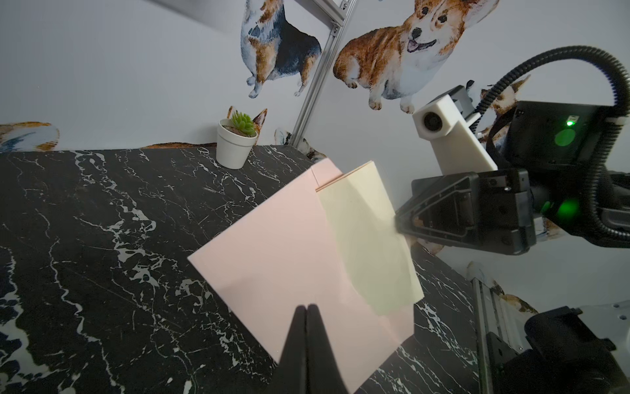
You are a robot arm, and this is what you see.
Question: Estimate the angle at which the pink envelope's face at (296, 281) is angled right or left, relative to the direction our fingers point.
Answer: Right by 28 deg.

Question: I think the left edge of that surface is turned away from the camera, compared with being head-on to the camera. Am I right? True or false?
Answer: False.

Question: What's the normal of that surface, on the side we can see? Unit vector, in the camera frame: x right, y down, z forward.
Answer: x=0.45, y=-0.04, z=-0.89

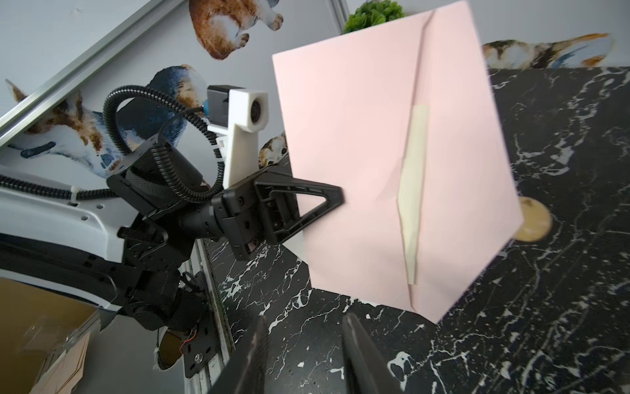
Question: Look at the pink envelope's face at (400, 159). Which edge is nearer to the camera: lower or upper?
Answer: Upper.

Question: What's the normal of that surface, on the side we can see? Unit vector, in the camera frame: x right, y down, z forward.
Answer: x=-0.37, y=0.35, z=-0.86

